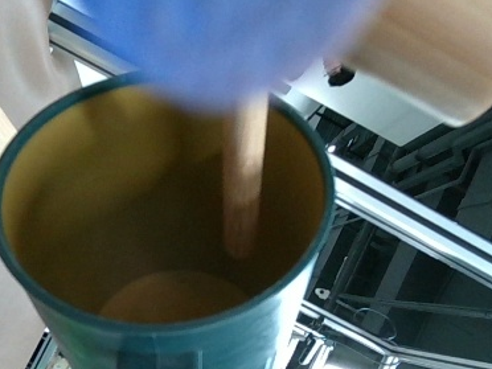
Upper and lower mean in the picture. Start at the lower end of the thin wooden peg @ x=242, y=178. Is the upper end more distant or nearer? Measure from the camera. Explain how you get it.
Ends: upper x=249, y=93; lower x=235, y=258
Axis, lower to upper (right, down, forward): (0.05, -0.62, -0.78)
Result: Nearer.

